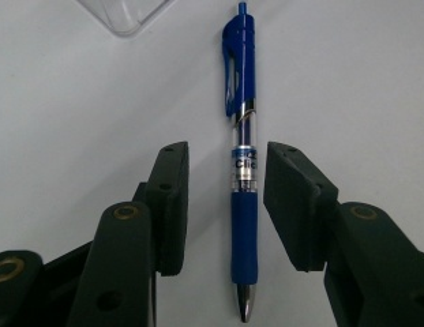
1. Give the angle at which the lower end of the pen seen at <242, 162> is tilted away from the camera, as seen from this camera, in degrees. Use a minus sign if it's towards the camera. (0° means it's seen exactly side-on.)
-13
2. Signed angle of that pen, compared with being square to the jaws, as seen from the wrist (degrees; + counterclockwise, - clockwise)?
0
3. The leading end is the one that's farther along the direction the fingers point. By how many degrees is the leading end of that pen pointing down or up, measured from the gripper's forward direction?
63° up
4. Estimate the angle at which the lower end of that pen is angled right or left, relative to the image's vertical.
1° right
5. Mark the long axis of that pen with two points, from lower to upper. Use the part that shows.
<246, 322> and <238, 3>
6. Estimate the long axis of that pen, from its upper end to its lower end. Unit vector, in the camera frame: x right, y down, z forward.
[0.01, 0.99, -0.17]
